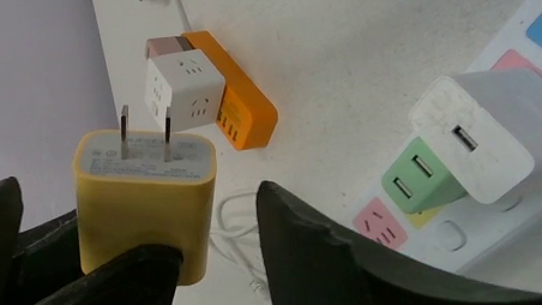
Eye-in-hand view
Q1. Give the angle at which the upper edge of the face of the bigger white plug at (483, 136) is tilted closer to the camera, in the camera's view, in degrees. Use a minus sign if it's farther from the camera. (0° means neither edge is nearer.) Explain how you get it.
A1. Normal (right, down, forward): [-0.82, 0.14, -0.55]
Result: 9

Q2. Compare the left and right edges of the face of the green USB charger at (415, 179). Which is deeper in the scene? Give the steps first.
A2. Normal (right, down, forward): [-0.80, 0.20, -0.57]
Result: The left edge

